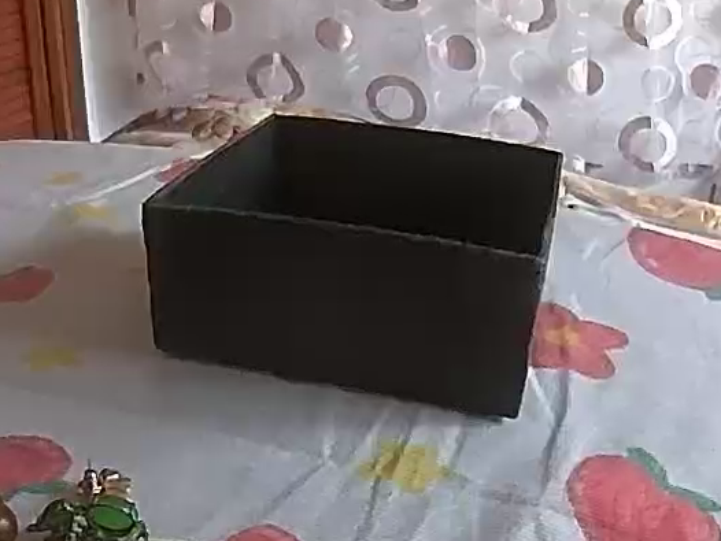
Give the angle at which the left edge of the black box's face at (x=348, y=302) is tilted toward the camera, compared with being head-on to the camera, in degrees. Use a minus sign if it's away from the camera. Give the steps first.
Normal (right, down, forward): [-0.26, 0.38, -0.89]
Result: -18

